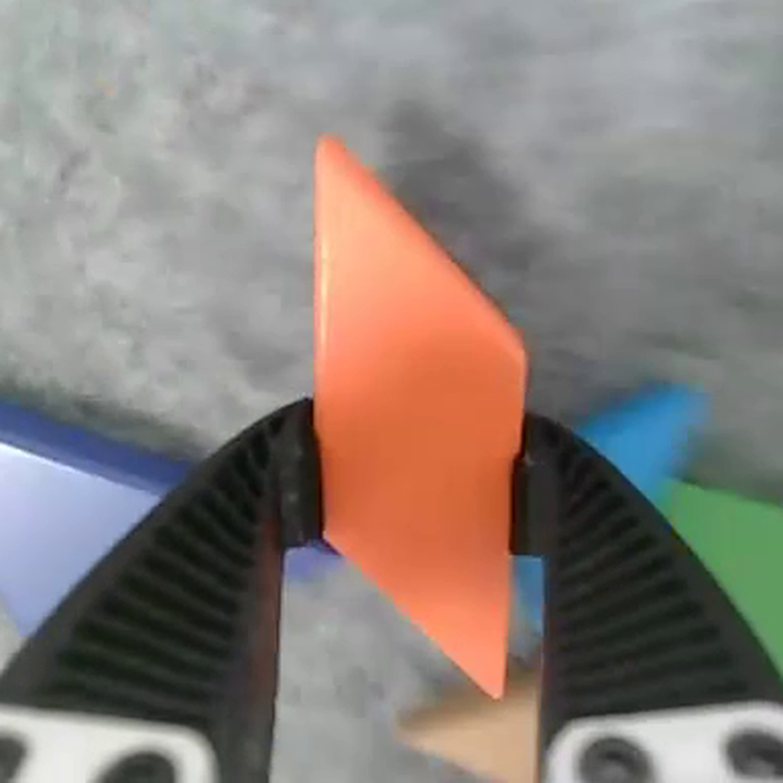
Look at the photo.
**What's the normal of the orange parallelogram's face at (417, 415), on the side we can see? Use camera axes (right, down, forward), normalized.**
(-0.12, 0.40, -0.91)

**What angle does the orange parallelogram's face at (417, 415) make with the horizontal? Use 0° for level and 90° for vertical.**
6 deg.

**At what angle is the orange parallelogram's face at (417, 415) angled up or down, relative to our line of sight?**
25 deg down.

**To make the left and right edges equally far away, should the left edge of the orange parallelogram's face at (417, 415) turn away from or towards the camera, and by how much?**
Turn it 6 deg towards the camera.

